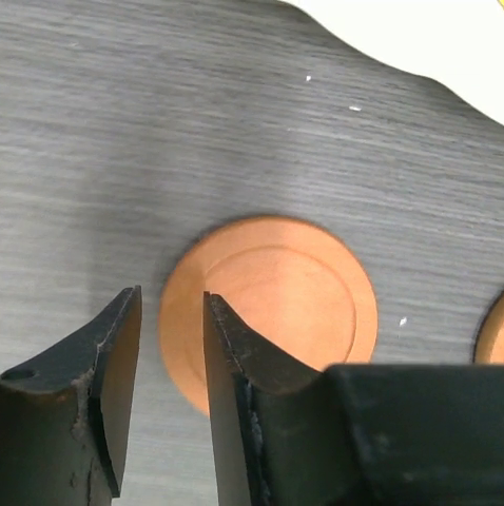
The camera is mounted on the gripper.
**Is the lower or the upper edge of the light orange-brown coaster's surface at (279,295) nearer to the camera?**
upper

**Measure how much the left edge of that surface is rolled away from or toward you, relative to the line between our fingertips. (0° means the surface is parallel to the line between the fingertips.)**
2° toward

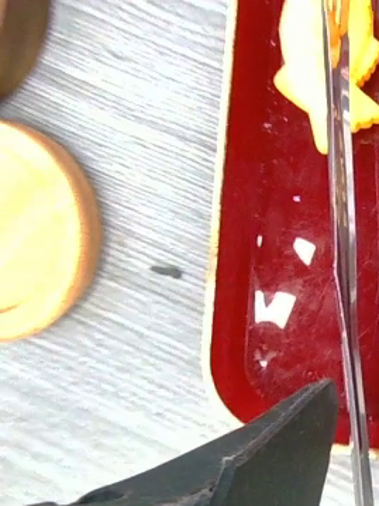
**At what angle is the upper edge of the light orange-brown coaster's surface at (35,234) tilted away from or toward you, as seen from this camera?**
5° away

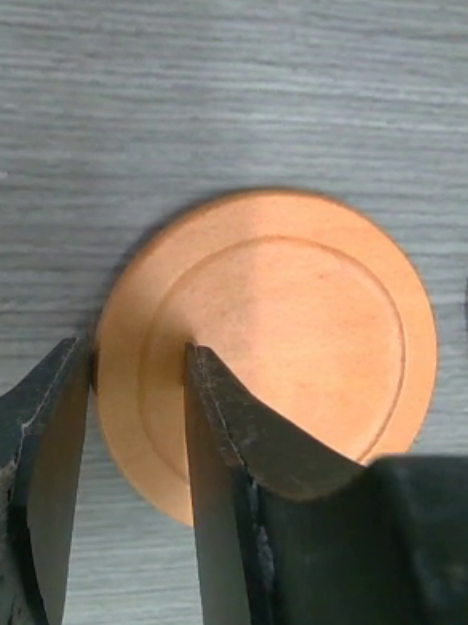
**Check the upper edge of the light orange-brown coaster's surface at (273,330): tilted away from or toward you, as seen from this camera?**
toward

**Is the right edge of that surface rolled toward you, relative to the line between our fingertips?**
no

